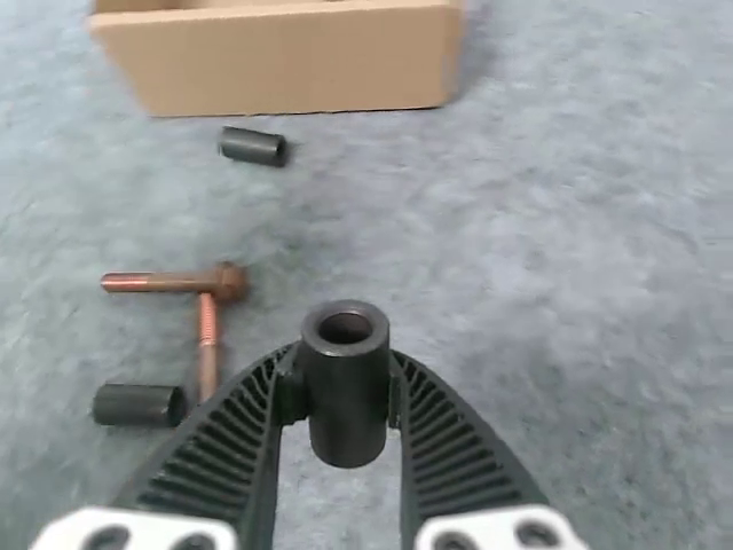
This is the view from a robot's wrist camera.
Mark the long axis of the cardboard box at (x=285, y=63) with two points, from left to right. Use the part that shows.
(x=96, y=67) and (x=459, y=60)
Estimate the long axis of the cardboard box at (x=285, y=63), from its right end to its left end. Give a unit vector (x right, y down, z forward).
(-1.00, -0.01, 0.05)
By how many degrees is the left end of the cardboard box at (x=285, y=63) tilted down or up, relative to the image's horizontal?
1° down
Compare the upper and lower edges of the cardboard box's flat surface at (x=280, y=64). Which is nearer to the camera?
the upper edge
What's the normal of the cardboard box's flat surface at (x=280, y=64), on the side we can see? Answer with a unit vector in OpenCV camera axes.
(-0.03, 0.89, -0.45)
